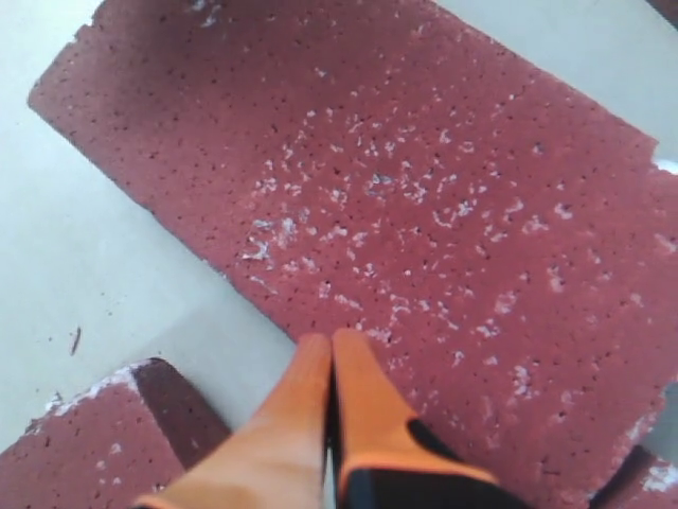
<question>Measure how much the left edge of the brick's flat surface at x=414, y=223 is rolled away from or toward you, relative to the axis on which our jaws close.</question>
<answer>Away from me by 11 degrees.</answer>
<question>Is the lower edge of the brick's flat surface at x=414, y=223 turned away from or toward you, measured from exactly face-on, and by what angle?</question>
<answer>Toward me by 11 degrees.</answer>
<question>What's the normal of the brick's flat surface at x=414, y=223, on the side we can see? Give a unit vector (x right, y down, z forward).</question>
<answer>(-0.17, -0.12, -0.98)</answer>
